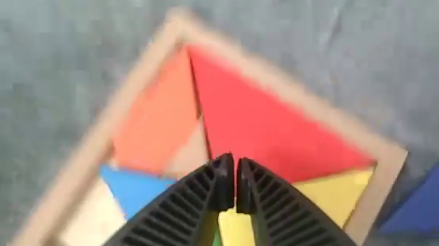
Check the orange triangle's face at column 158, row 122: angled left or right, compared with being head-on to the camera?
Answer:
left
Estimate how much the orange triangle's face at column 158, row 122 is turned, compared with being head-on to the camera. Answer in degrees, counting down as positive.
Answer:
-9
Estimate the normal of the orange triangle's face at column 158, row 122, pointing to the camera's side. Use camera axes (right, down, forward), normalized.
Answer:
x=-0.10, y=-0.15, z=-0.98
